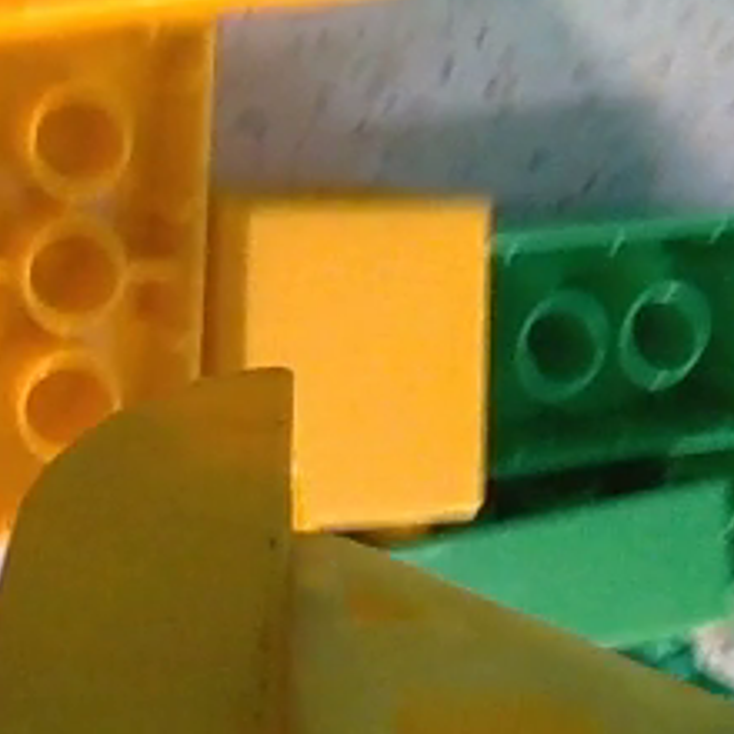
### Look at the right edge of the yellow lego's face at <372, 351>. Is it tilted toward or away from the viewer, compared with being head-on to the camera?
Away

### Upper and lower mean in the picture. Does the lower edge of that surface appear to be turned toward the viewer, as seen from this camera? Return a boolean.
False

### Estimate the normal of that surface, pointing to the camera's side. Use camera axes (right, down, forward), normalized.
(0.46, 0.19, -0.87)

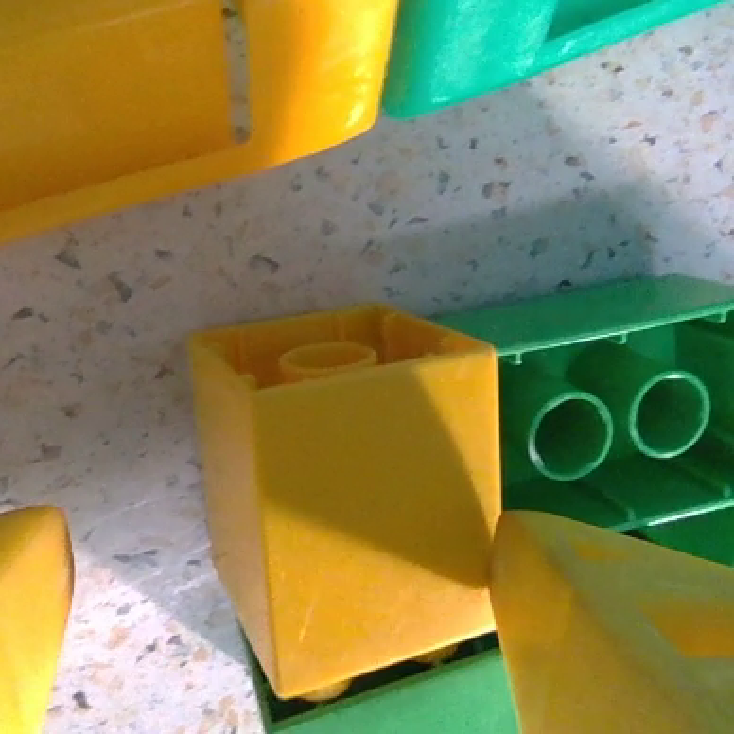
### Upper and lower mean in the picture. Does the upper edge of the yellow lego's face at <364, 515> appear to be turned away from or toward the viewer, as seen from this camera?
Toward

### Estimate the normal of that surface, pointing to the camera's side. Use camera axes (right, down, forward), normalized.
(0.36, 0.24, -0.90)

